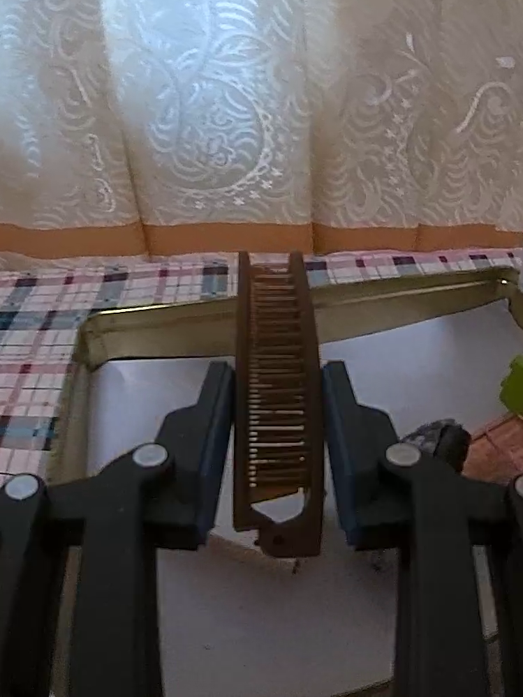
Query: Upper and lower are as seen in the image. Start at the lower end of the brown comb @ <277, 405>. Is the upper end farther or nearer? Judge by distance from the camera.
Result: farther
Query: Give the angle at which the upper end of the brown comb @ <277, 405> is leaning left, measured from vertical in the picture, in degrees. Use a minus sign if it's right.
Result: 0
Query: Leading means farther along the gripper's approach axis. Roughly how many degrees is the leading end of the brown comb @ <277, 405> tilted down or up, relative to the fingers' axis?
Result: 34° up
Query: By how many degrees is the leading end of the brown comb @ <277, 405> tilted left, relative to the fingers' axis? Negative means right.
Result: -1
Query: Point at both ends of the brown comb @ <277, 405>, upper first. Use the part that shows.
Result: <277, 251> and <276, 557>
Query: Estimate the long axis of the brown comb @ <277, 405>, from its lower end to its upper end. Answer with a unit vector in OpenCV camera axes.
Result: [0.03, -0.86, 0.50]
